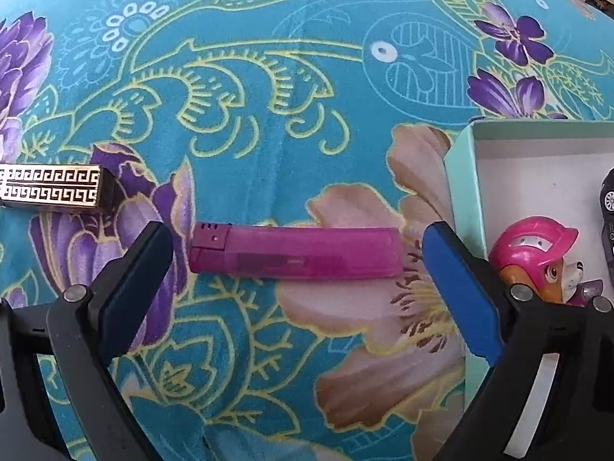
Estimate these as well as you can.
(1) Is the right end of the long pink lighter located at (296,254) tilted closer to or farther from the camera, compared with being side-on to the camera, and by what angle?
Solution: 2 degrees farther from the camera
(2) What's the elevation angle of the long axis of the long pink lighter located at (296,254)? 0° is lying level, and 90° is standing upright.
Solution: 2 degrees
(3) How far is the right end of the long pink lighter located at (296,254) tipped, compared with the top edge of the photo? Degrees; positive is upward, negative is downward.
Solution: -2
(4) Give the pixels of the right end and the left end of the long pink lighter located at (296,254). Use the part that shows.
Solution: (402,253) and (190,245)
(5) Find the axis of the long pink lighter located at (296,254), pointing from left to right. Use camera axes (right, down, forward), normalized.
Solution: x=1.00, y=0.03, z=0.06
